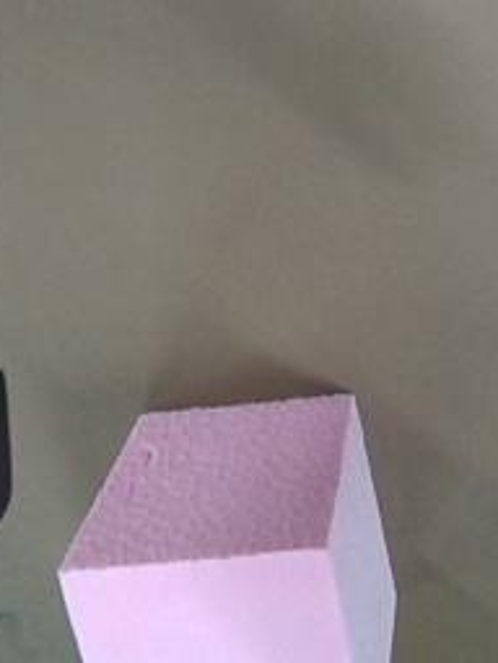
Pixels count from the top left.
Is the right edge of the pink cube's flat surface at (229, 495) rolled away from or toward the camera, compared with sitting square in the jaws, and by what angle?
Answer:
Toward by 10 deg.
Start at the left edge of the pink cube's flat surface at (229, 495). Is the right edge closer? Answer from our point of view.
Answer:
Yes.
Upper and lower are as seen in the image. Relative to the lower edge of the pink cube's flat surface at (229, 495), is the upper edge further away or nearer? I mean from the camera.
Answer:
Further away.
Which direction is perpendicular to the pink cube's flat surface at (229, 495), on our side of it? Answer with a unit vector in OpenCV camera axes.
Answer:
x=-0.22, y=-0.87, z=-0.44
